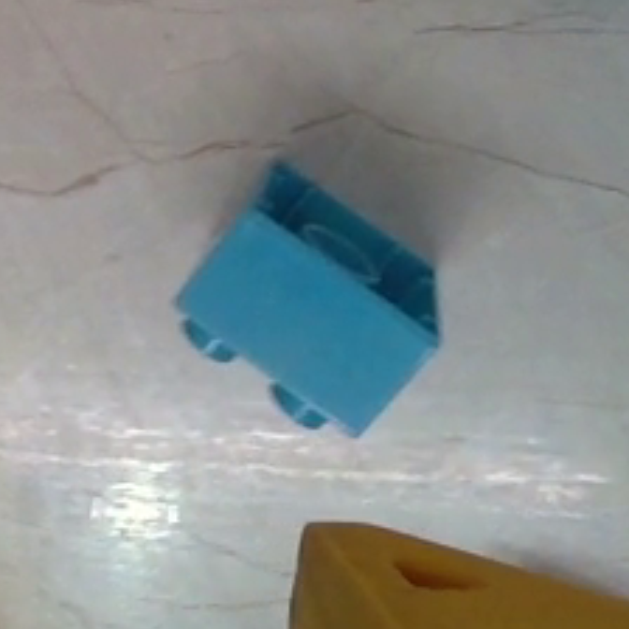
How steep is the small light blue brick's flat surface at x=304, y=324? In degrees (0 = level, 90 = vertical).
1°

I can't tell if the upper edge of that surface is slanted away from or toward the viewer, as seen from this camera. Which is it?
toward

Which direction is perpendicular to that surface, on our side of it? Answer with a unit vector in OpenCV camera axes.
x=-0.10, y=0.35, z=-0.93

